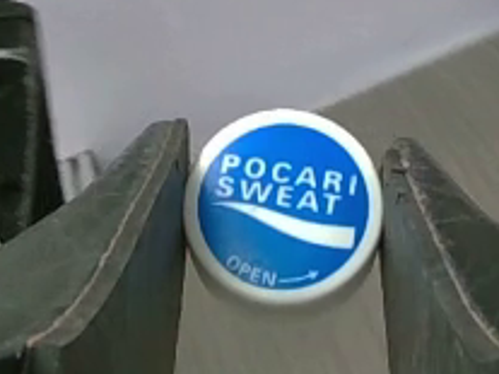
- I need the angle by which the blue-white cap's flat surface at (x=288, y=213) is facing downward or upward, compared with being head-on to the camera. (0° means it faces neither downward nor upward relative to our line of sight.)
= 14 degrees upward
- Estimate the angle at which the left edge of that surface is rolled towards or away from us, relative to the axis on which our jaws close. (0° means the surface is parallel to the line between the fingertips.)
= 1 degree towards us
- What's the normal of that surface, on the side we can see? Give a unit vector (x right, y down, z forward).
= (-0.02, -0.27, -0.96)
